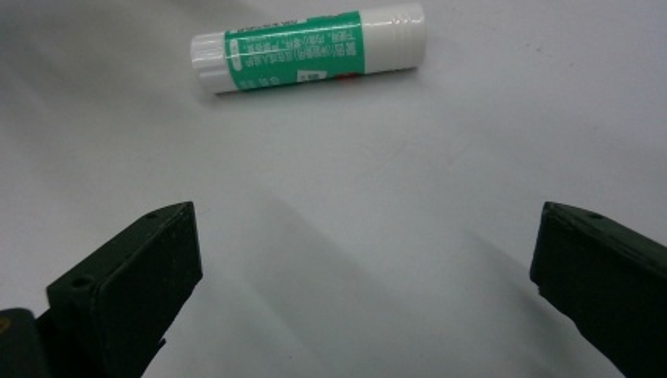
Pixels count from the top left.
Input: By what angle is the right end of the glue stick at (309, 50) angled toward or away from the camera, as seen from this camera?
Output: toward by 4 degrees
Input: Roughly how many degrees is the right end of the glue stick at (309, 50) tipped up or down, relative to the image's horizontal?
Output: up by 9 degrees
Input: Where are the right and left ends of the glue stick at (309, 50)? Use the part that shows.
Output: (425, 31) and (194, 70)
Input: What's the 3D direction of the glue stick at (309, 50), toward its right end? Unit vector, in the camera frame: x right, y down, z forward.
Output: x=0.99, y=-0.14, z=-0.05
